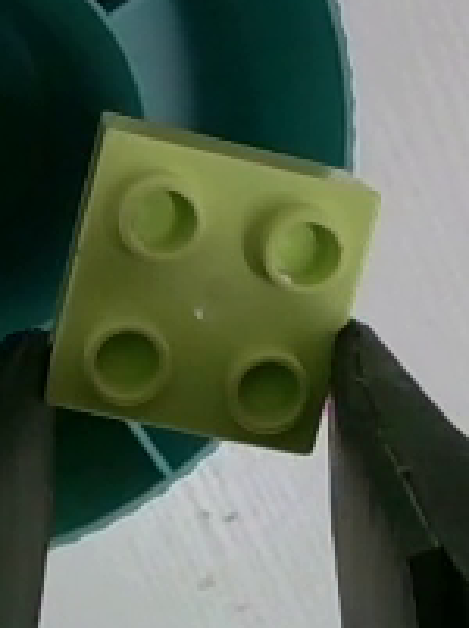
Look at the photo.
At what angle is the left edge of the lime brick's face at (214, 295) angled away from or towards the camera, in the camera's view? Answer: towards by 5 deg
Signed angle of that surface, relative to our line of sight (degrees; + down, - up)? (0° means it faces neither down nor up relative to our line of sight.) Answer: 12
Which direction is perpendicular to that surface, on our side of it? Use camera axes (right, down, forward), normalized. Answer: [0.10, 0.22, -0.97]
